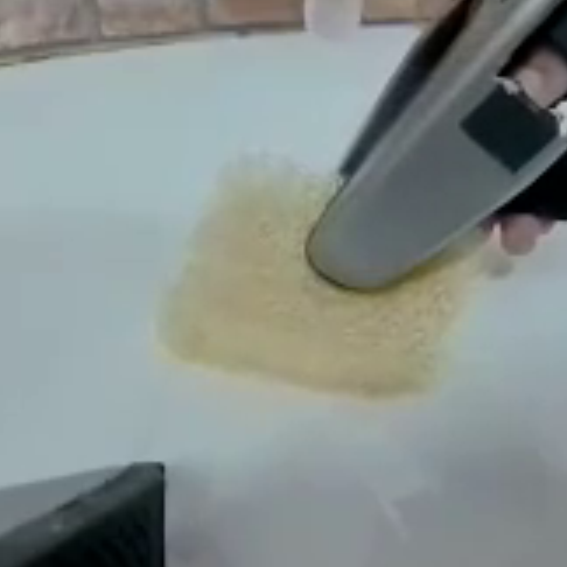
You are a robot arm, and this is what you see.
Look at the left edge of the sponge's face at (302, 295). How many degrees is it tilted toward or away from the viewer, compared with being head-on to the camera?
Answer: Away by 3 deg.
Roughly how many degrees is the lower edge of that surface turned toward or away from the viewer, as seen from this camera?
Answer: Away by 4 deg.
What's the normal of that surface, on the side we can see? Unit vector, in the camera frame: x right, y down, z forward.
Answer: x=-0.08, y=0.04, z=-1.00
